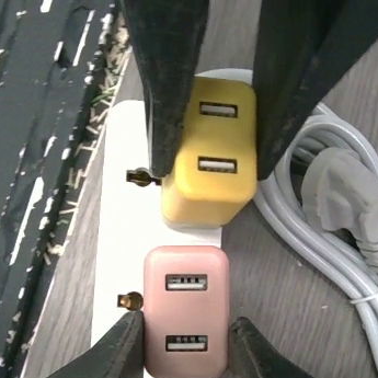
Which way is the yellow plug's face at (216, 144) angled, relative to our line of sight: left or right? right
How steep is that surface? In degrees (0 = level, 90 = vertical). 6°
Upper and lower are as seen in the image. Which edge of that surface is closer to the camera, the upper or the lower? lower
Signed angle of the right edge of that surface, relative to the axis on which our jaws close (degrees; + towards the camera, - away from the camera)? -10
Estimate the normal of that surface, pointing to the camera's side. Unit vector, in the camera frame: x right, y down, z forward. x=0.17, y=-0.28, z=-0.95
